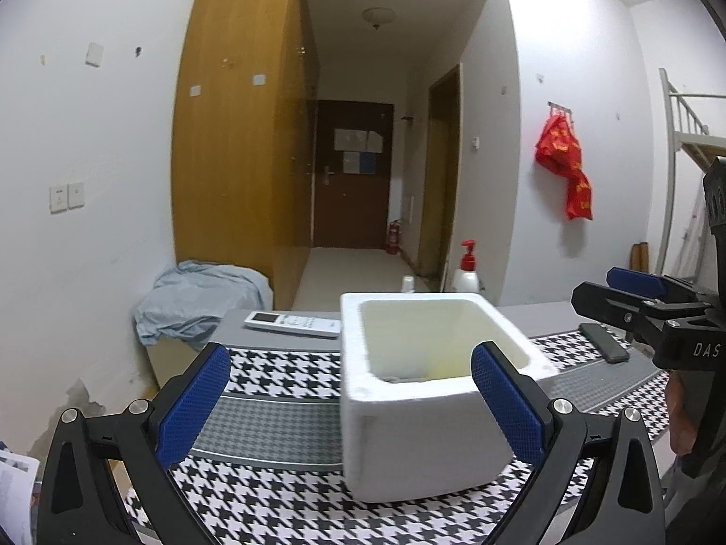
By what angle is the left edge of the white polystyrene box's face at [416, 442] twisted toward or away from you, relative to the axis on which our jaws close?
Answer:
2° toward me
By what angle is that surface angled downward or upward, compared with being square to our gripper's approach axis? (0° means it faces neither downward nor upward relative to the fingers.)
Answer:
1° downward
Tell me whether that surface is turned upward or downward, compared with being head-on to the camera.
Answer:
Downward
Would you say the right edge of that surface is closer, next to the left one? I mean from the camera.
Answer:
No
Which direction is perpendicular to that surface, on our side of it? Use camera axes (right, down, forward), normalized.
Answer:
x=0.09, y=0.32, z=-0.94
